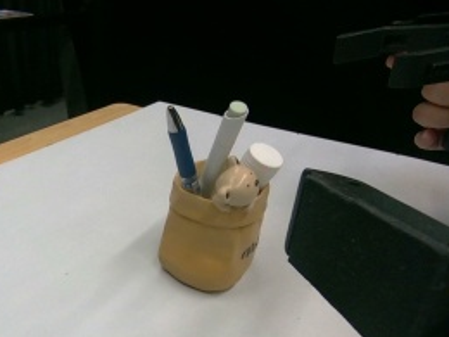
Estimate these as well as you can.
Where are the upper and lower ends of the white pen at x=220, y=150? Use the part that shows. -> x=241, y=101 and x=200, y=195
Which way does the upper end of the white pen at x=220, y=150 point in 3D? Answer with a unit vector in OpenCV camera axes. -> [0.30, -0.68, -0.67]
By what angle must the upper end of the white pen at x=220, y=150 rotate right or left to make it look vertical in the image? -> Turn it 23° left
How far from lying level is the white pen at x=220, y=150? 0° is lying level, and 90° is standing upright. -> 69°
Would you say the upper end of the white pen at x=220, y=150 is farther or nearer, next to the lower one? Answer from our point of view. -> Nearer
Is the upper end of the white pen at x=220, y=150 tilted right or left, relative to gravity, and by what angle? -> 11° right
